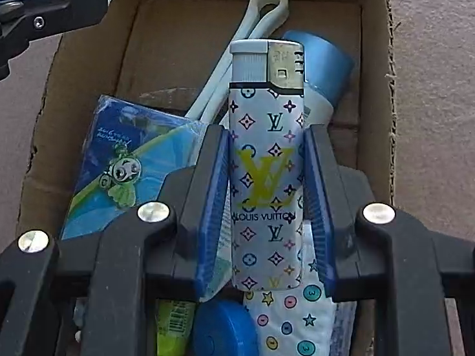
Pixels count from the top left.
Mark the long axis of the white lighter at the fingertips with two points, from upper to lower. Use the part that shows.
(268,39) and (267,291)

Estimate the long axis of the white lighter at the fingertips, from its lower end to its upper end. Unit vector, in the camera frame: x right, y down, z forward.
x=0.00, y=-0.97, z=-0.23

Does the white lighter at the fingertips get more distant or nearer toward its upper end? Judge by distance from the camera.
Nearer.

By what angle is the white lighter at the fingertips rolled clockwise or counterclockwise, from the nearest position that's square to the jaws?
0°.

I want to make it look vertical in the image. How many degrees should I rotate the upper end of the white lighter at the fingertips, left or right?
0°.

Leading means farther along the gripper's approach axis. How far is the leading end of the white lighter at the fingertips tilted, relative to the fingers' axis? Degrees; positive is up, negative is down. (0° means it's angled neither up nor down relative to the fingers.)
68

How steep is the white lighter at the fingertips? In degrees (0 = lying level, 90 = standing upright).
19°.

